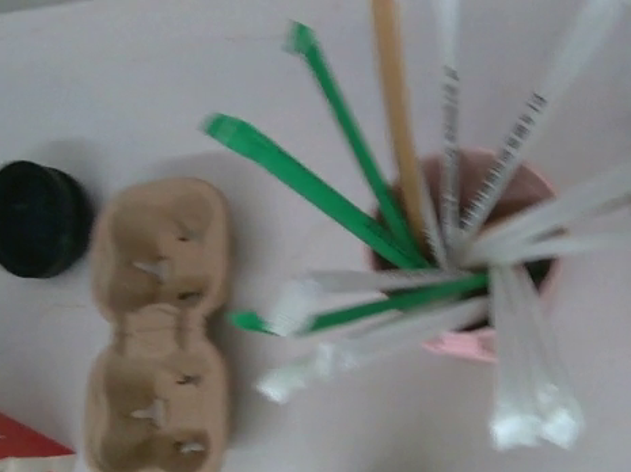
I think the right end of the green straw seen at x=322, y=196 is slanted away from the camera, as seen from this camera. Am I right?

yes

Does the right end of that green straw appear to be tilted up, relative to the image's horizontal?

no

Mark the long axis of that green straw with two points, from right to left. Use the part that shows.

x=422, y=272 and x=212, y=112

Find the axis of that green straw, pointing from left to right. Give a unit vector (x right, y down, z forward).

[0.73, 0.50, 0.46]

